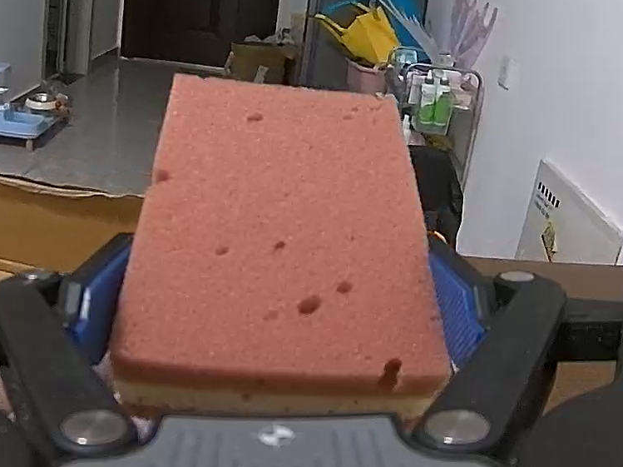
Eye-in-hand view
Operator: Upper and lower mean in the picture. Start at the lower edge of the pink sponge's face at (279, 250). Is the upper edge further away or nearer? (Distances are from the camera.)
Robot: further away
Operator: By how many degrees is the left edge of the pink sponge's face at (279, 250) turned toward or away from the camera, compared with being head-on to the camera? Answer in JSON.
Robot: {"direction": "toward", "degrees": 7}
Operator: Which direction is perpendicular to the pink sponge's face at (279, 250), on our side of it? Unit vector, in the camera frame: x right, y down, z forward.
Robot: x=0.12, y=-0.67, z=-0.73
